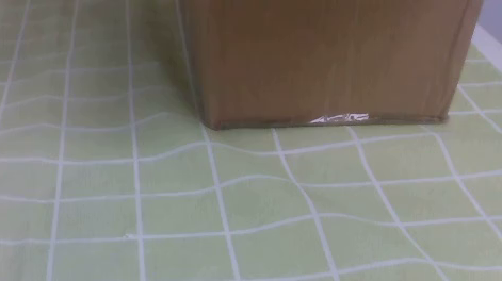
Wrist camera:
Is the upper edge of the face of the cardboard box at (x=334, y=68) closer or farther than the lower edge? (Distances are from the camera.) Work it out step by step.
Normal (right, down, forward): [0.11, 0.55, -0.83]
Result: Closer

